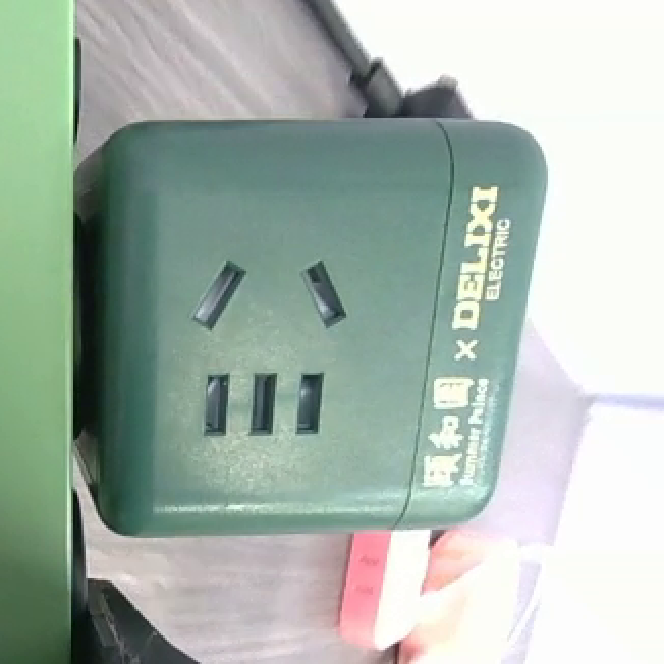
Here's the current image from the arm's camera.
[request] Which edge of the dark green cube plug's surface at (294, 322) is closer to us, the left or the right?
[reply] Left
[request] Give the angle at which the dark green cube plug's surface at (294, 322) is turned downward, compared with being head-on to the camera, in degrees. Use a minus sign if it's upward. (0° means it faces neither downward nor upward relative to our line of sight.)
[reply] 5
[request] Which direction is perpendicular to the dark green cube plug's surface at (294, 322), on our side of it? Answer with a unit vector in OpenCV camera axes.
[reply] [0.33, 0.10, -0.94]
